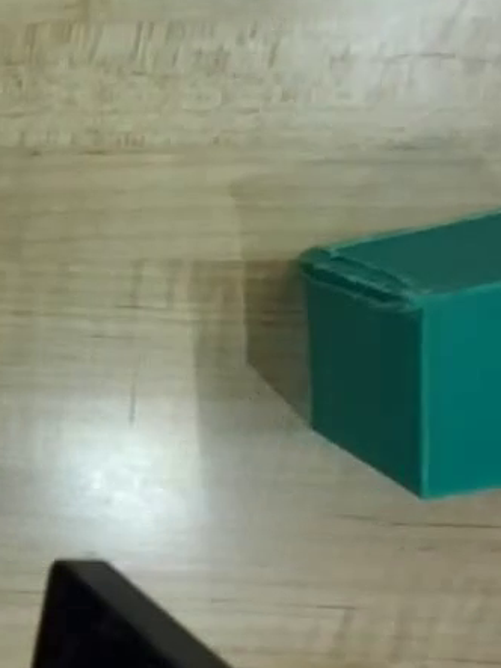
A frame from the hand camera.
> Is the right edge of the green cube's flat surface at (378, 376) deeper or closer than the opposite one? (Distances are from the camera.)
Closer.
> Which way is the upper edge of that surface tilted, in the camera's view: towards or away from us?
Towards.
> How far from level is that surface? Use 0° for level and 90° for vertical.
89 deg.
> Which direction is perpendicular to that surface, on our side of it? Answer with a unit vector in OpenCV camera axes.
[-0.92, 0.19, -0.35]
